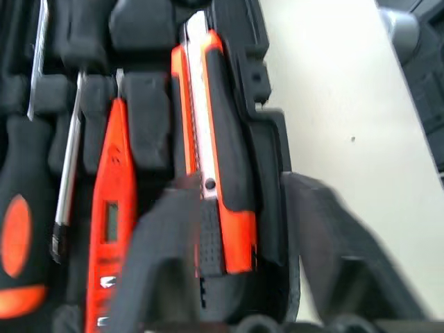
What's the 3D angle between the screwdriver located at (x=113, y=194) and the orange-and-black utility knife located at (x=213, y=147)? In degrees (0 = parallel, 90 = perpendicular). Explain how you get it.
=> Ends: upper (x=124, y=70); lower (x=101, y=331)
Axis, lower to upper (right, down, forward): (-0.04, -0.94, 0.33)
Other ends: upper (x=186, y=13); lower (x=240, y=272)
Other axis, lower to upper: (-0.19, -0.91, 0.37)
Result: 9 deg
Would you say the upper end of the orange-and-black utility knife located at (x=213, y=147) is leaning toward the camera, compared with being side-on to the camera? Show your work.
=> Ends: upper (x=186, y=13); lower (x=240, y=272)
Axis, lower to upper (right, down, forward): (-0.19, -0.91, 0.37)
Result: no
